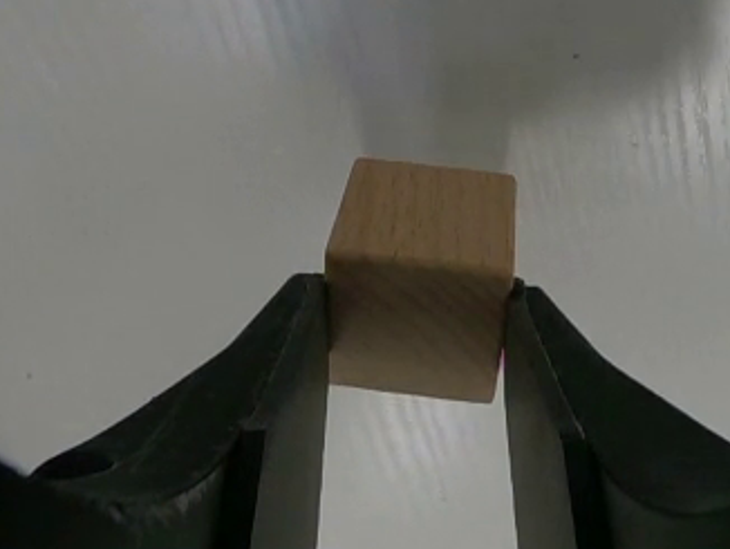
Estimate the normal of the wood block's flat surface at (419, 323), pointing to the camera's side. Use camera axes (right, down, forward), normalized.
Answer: [-0.12, 0.58, -0.81]
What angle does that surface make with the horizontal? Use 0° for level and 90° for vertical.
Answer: 8°
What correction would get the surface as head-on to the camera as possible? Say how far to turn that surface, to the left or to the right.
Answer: Turn it to the right by 5°
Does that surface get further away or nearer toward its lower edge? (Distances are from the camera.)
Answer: Further away
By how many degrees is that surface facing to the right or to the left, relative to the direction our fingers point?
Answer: To the left by 4°
